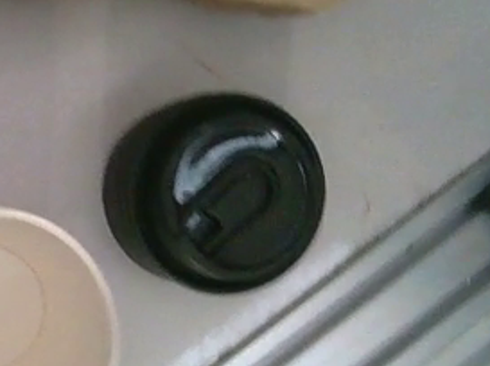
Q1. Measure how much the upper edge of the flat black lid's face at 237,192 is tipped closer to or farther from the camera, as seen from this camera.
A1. 2 degrees closer to the camera

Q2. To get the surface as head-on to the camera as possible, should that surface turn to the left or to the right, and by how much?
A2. turn it 26 degrees to the left

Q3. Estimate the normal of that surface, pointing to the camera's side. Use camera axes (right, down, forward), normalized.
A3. [0.45, 0.01, -0.89]

